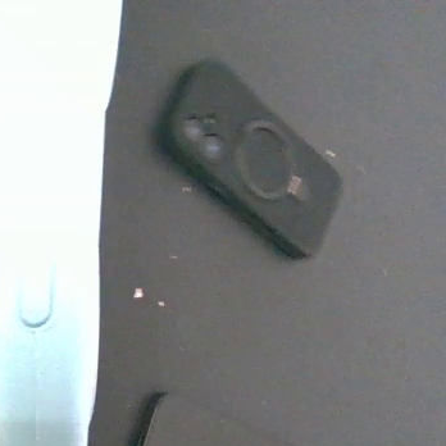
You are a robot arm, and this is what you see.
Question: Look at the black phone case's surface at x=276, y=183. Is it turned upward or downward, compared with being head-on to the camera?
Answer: Upward.

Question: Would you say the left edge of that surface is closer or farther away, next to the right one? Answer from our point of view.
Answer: Closer.

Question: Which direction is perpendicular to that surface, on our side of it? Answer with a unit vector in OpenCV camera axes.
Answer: [0.70, -0.21, -0.68]

